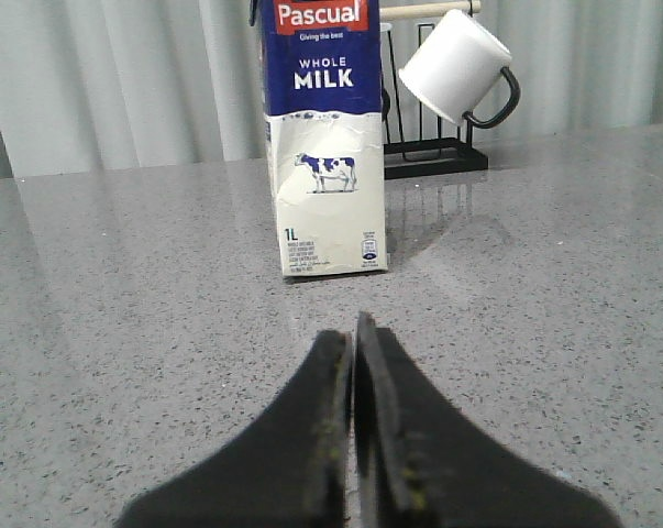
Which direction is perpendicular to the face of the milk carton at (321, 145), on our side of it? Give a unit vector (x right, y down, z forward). (0.02, 0.37, -0.93)
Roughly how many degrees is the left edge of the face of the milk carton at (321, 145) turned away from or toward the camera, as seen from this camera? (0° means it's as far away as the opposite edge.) 0 degrees.
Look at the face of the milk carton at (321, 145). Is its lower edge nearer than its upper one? Nope.
